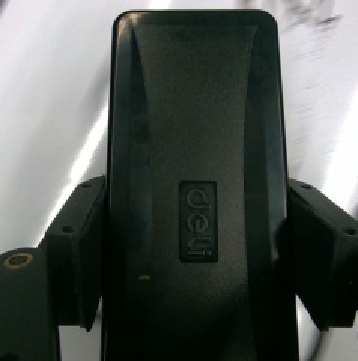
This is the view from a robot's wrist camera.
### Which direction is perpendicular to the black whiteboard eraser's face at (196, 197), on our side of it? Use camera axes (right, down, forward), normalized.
x=0.02, y=-0.15, z=-0.99

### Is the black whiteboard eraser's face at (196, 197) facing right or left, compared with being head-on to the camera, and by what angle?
right by 4 deg

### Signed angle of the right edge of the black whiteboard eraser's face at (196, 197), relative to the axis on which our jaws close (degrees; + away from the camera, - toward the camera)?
-2

